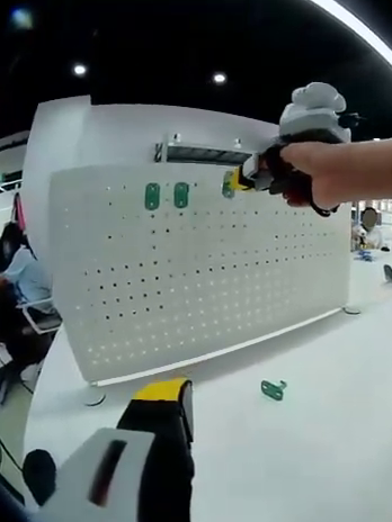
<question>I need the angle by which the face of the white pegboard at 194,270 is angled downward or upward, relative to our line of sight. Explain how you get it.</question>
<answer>Normal (right, down, forward): [0.30, 0.12, -0.95]
Result: 10° downward</answer>
